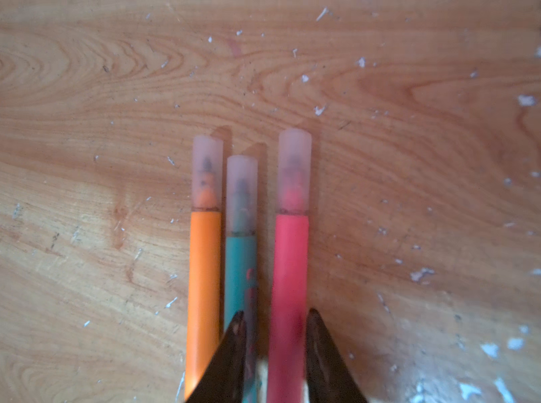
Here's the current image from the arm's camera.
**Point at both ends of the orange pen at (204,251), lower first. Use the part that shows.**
(202,396) and (206,136)

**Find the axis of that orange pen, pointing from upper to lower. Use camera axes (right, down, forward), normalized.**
x=0.01, y=1.00, z=-0.09

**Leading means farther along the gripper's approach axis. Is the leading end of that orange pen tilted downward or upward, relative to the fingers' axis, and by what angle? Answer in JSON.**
{"direction": "up", "degrees": 56}

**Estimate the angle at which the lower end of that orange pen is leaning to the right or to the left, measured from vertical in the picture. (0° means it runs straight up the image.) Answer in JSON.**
{"direction": "left", "degrees": 1}

